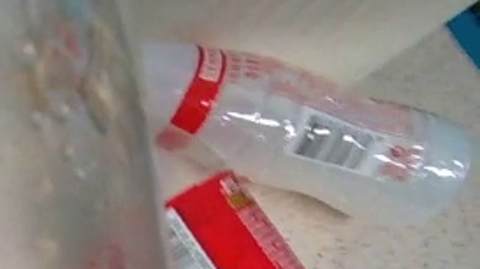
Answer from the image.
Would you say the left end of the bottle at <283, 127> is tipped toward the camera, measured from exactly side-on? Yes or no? yes
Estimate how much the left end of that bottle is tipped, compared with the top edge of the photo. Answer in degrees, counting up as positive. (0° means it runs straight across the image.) 20
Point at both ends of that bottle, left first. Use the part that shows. <132, 71> and <458, 191>
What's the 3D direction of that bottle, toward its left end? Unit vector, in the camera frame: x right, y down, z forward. x=-0.85, y=-0.37, z=-0.38
